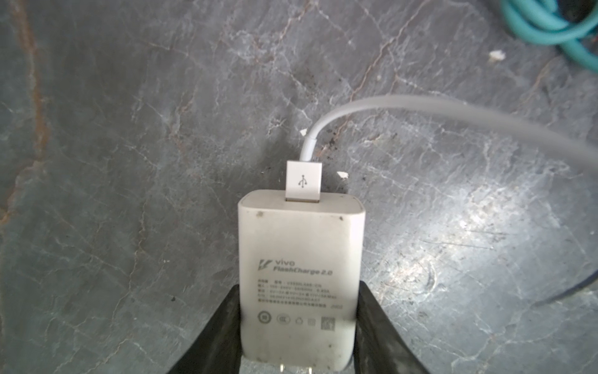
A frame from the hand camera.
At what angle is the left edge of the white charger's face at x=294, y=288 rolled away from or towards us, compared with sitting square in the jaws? away by 4°
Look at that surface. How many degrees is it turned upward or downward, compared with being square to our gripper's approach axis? up by 19°
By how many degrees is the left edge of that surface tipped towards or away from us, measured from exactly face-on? away by 5°
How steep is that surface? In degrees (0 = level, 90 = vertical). 2°
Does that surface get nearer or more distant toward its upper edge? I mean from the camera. nearer
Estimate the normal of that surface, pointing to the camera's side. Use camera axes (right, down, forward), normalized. x=-0.06, y=0.18, z=-0.98
